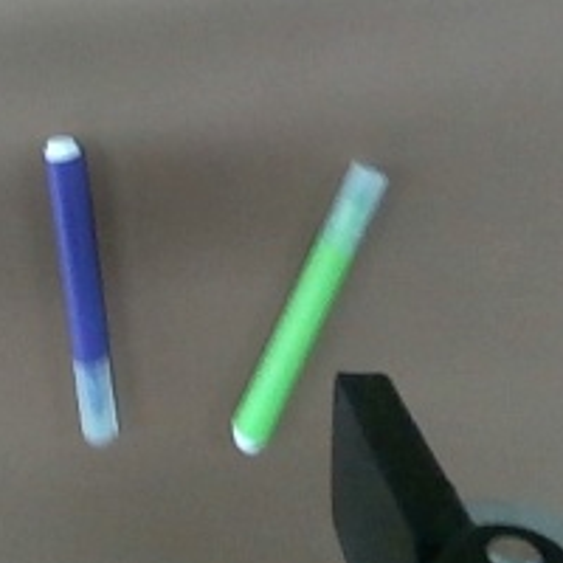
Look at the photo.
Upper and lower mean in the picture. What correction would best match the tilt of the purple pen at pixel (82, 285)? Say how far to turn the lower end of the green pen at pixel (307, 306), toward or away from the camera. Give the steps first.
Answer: Ends: lower (240, 449); upper (372, 168)
Axis, upper to lower (right, down, forward): [-0.42, 0.85, 0.31]
Other ends: lower (101, 445); upper (63, 135)
Other axis, upper to lower: [0.06, 0.91, 0.41]
Result: Turn it 7° away from the camera
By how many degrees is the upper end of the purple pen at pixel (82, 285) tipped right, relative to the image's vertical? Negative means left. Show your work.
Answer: Ends: upper (63, 135); lower (101, 445)
Result: -7
